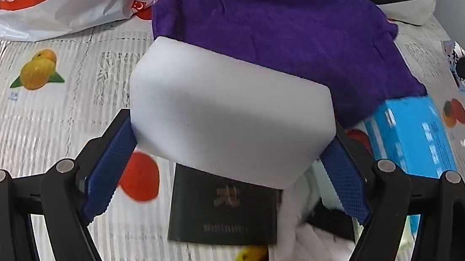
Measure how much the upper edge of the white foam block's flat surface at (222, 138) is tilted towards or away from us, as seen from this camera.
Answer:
47 degrees towards.
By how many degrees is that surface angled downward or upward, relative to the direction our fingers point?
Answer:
11 degrees down.
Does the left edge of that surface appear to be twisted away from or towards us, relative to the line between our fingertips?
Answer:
Away.
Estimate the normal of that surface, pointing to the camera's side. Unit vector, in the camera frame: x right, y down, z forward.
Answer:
x=-0.13, y=0.70, z=-0.70
